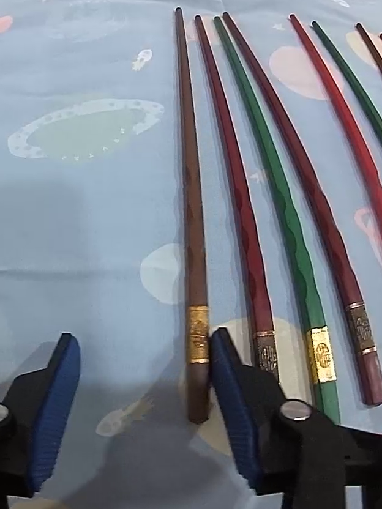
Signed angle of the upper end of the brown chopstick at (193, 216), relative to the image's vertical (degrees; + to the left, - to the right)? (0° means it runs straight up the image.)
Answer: 3
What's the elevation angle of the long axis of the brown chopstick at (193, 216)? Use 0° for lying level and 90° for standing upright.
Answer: 0°
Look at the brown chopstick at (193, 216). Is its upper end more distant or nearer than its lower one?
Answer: More distant
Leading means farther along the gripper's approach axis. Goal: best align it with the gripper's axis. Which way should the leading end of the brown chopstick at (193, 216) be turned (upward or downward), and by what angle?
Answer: Turn it downward by 49°
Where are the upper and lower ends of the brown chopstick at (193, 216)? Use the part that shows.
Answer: (177, 8) and (197, 424)
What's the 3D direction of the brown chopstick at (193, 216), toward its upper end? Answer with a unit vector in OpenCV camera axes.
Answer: [-0.03, -0.91, 0.41]
